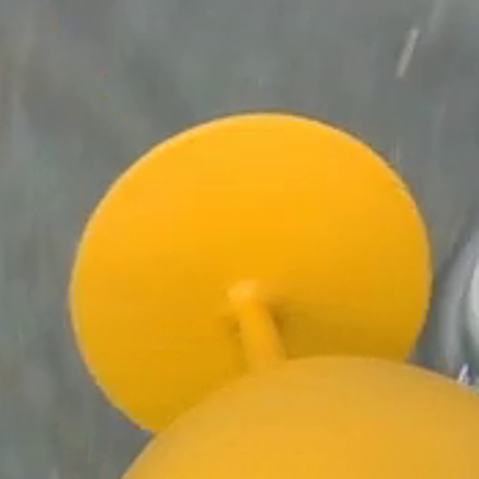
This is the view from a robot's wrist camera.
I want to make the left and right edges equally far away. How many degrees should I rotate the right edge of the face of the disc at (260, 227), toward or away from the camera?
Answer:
Turn it 7 degrees toward the camera.
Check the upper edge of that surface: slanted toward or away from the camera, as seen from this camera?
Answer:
Toward the camera.
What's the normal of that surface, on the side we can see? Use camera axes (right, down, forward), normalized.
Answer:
(0.11, 0.26, -0.96)
